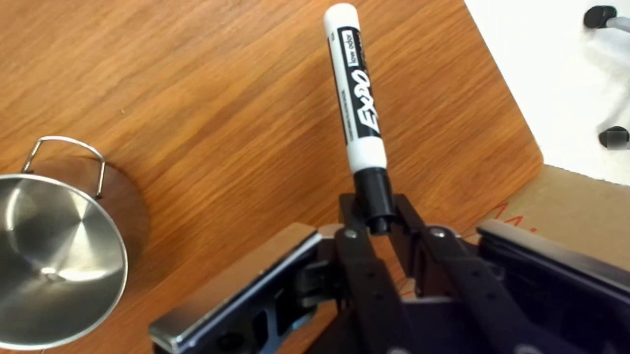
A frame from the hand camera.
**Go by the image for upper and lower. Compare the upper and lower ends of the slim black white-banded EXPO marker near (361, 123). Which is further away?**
the upper end

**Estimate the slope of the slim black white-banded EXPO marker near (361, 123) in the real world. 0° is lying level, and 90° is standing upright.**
34 degrees

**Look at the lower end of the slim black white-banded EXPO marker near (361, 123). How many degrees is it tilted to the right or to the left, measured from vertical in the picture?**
to the right by 11 degrees

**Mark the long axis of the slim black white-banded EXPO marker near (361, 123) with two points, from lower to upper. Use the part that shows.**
(382, 233) and (338, 3)

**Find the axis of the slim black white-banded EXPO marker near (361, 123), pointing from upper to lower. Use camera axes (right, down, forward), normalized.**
x=0.13, y=0.93, z=-0.33

